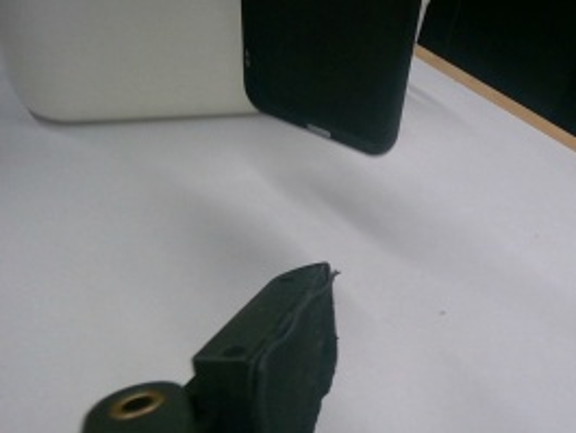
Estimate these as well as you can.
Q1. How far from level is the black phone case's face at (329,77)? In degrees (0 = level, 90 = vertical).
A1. 85°

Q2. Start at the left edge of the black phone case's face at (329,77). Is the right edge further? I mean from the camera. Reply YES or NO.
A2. NO

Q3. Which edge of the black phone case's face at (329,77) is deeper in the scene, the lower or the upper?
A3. the lower edge

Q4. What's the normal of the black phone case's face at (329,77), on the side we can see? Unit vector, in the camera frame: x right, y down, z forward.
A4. [-0.50, 0.40, -0.77]

